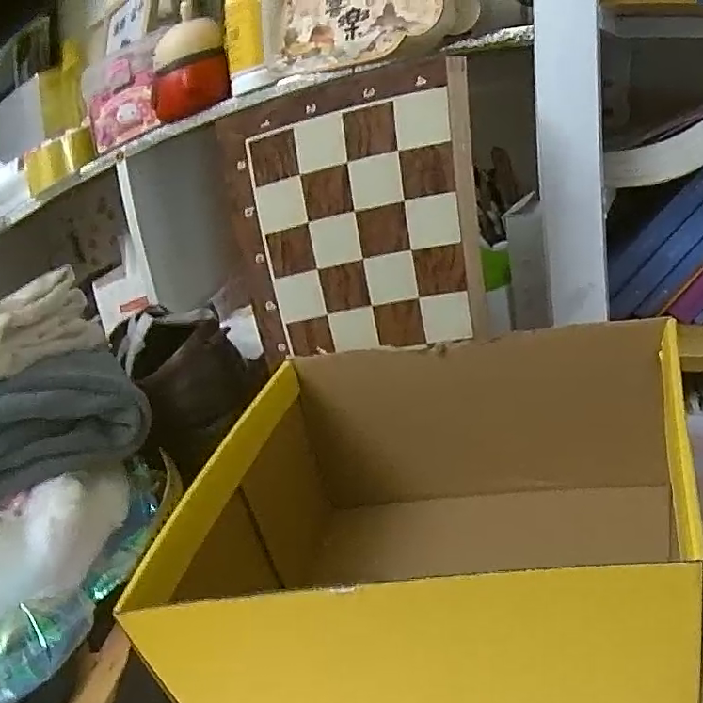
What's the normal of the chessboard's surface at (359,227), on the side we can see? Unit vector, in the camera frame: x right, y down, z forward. (-0.33, 0.40, -0.85)
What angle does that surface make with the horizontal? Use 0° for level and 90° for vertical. 90°
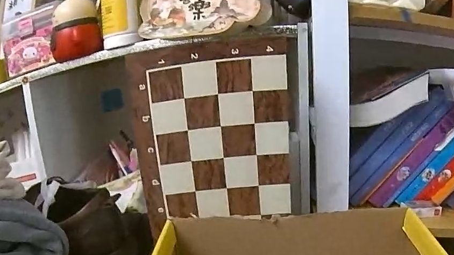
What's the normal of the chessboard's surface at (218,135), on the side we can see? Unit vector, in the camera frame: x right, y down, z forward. (-0.09, 0.17, -0.98)
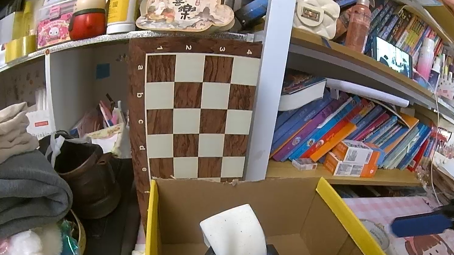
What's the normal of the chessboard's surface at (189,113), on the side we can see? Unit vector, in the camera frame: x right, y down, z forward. (0.17, 0.33, -0.93)
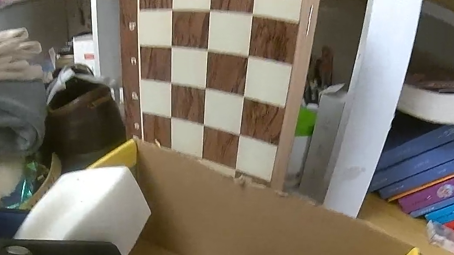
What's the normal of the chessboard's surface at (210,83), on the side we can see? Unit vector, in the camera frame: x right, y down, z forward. (-0.46, 0.30, -0.84)
